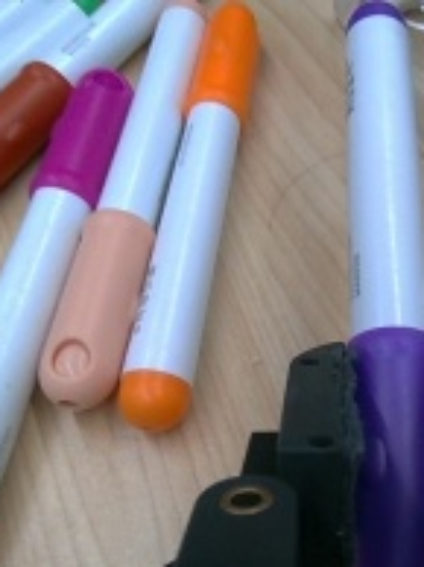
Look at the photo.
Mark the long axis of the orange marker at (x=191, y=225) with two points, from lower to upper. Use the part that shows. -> (x=144, y=428) and (x=242, y=4)
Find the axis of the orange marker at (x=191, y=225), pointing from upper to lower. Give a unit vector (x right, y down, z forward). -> (-0.17, 0.83, -0.53)
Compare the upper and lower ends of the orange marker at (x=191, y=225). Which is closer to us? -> lower
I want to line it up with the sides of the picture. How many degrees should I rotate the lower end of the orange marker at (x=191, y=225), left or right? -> turn it 13 deg right
